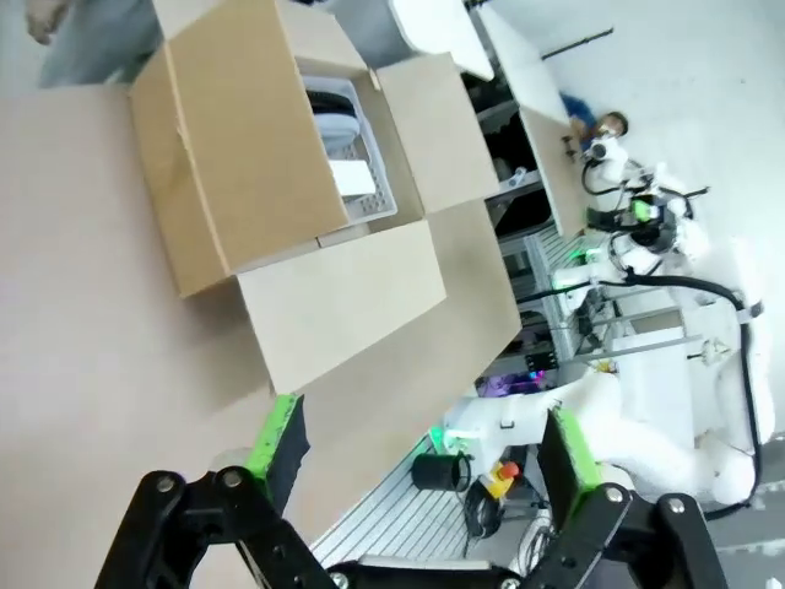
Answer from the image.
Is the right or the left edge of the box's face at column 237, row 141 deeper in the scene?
The left edge
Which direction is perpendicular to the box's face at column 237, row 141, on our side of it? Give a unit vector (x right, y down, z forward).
(-0.31, 0.19, -0.93)
